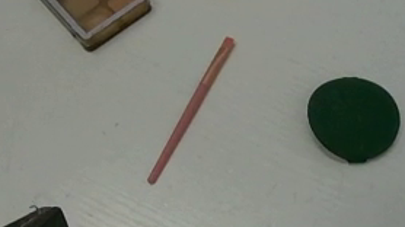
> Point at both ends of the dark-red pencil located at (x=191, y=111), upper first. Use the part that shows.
(x=231, y=38) and (x=150, y=183)
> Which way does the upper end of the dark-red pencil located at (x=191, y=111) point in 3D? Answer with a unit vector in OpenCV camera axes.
x=0.44, y=-0.82, z=0.37
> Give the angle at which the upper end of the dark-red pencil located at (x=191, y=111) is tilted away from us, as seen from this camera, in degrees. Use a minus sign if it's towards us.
22
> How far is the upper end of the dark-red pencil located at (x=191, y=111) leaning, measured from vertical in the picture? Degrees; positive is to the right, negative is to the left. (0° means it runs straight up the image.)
29
